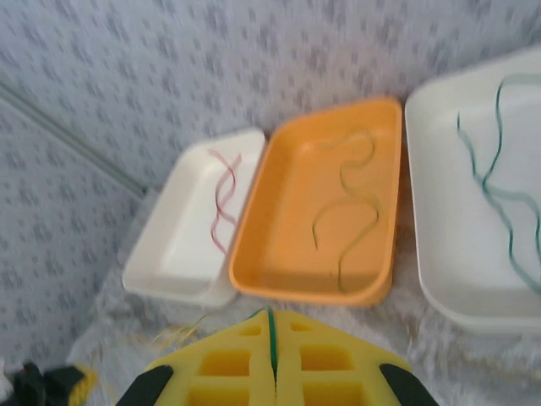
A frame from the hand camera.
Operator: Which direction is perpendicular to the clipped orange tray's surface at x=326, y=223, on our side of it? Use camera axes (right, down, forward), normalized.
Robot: x=-0.50, y=-0.53, z=-0.68
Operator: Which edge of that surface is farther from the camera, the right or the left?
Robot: Left.
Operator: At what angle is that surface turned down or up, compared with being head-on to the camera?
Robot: 32° up.
